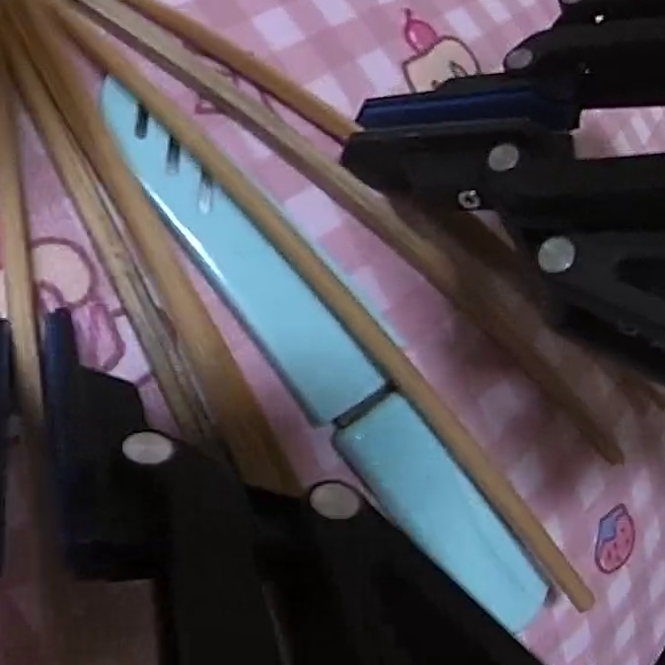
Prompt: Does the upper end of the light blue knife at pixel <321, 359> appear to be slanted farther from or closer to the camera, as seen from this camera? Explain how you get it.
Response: Ends: upper <92, 92>; lower <516, 633>
Axis, lower to upper (right, down, forward): [-0.63, -0.76, -0.15]
Result: Closer.

